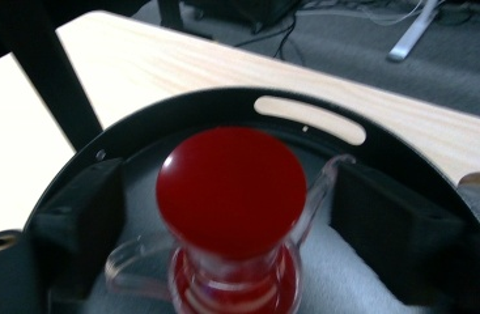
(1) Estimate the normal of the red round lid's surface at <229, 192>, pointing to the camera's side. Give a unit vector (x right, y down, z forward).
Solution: (0.02, -0.59, -0.81)
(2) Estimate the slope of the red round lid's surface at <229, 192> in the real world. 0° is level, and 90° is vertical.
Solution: 4°
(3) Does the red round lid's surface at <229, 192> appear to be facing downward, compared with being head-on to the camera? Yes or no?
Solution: no
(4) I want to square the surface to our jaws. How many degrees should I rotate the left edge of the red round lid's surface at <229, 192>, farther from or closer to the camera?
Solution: turn it closer to the camera by 6°
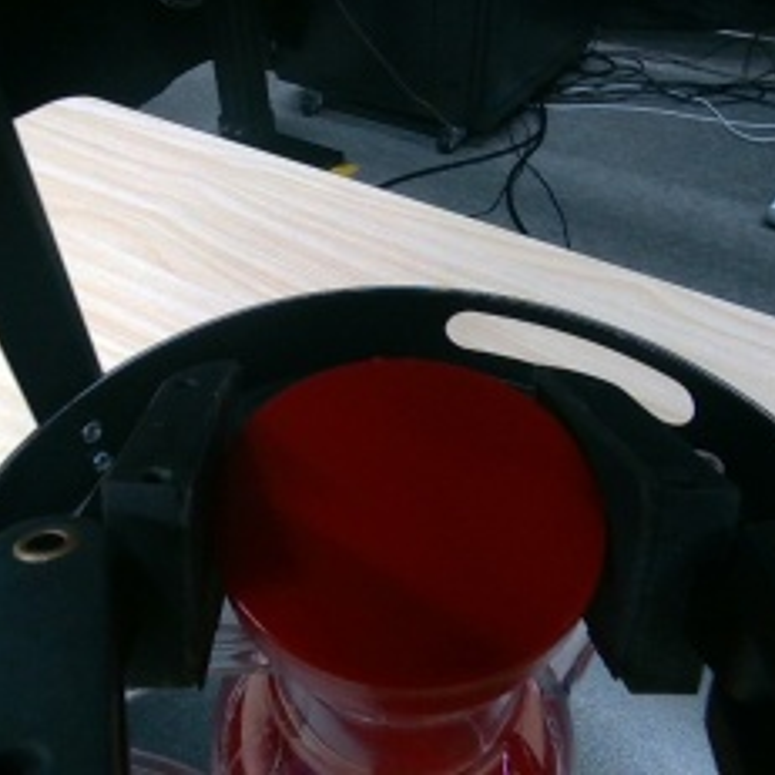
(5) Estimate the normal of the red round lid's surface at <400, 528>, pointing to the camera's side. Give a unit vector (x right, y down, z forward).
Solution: (0.04, -0.68, -0.73)
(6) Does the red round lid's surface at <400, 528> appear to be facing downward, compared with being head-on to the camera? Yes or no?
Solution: no
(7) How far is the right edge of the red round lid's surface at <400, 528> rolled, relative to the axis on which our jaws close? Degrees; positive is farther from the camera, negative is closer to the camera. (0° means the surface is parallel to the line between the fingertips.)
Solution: -2
